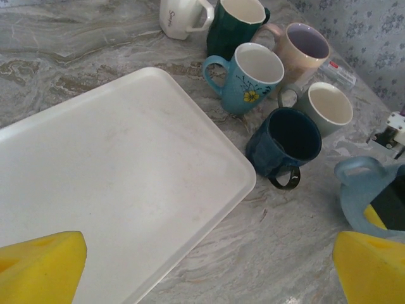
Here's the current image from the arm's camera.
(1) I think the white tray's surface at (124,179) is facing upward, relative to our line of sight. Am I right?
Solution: yes
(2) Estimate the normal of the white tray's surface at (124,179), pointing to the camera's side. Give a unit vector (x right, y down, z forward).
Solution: [0.28, -0.43, -0.86]
